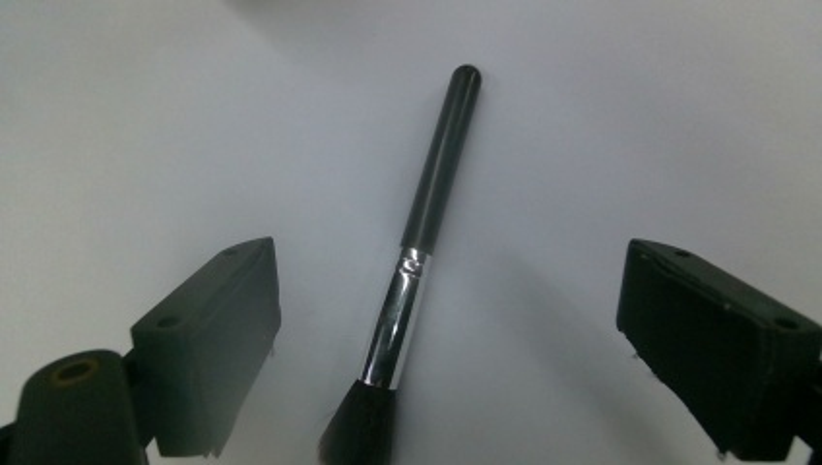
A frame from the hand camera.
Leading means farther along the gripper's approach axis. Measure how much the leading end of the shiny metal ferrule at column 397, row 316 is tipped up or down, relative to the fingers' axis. Up by 60°.
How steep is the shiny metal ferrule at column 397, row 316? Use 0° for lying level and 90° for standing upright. 2°.
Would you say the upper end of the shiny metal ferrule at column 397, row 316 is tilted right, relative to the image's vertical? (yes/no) Yes.
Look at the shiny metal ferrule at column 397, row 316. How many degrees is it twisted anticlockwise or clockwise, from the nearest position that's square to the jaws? Clockwise by 18°.
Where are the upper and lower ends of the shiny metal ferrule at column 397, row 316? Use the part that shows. column 417, row 249 and column 377, row 387
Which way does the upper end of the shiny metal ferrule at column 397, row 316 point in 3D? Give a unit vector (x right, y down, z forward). x=0.28, y=-0.94, z=0.20
